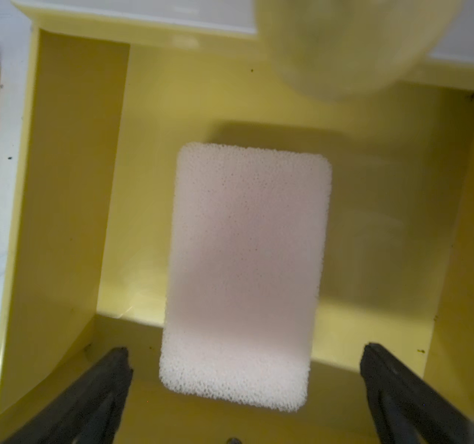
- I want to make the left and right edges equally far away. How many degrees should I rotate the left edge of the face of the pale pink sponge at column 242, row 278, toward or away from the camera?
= Turn it toward the camera by 6°
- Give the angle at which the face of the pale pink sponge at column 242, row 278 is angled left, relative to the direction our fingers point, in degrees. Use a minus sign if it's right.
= 6
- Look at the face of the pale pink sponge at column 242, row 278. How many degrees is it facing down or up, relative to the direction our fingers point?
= Up by 25°
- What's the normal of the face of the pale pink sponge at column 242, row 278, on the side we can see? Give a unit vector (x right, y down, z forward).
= (-0.12, 0.04, -0.99)
